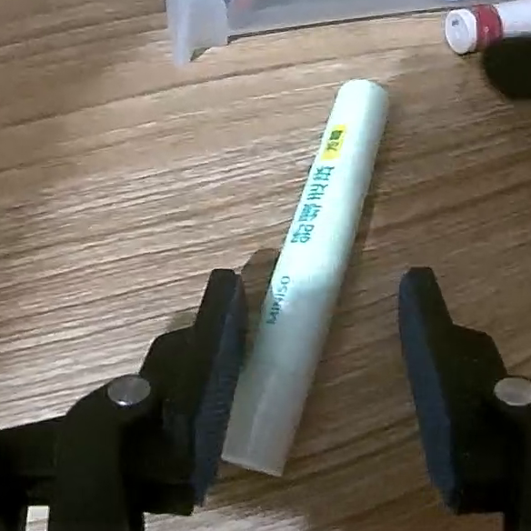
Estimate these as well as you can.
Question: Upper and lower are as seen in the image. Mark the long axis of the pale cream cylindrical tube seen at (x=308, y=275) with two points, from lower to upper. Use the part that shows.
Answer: (x=246, y=467) and (x=368, y=81)

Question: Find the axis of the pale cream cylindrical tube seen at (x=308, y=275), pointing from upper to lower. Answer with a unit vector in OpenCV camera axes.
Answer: [-0.32, 0.88, -0.35]

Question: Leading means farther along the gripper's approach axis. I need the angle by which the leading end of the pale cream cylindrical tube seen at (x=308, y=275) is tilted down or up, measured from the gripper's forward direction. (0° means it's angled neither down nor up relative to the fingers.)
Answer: up by 39°

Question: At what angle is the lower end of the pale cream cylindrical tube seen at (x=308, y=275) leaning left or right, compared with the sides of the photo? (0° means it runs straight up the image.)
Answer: left by 18°

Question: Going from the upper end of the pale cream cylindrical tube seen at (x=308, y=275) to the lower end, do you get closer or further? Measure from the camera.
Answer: closer

